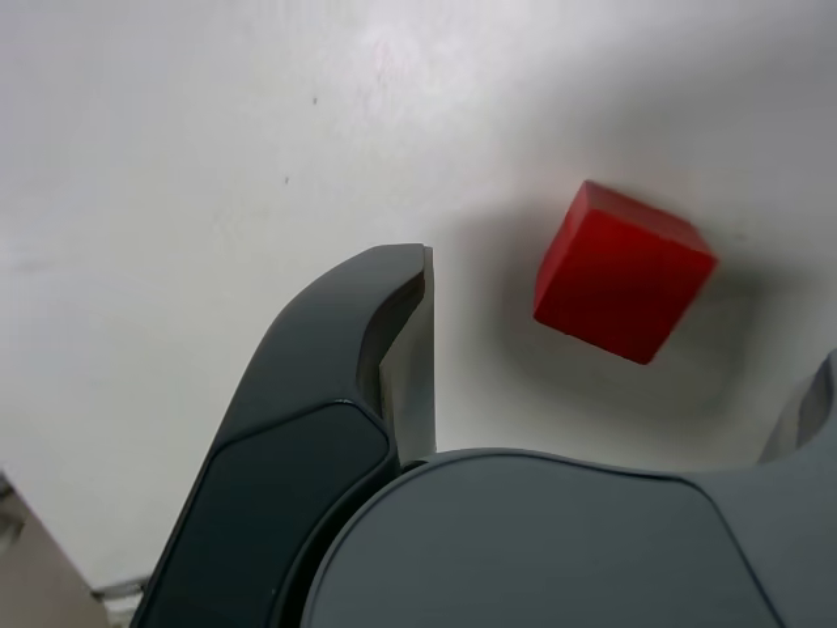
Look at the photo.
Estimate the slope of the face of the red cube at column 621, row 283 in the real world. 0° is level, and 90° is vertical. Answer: 4 degrees
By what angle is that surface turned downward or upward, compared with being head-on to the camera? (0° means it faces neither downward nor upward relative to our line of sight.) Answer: down by 19 degrees
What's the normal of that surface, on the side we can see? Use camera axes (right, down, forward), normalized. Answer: [-0.27, 0.38, -0.88]
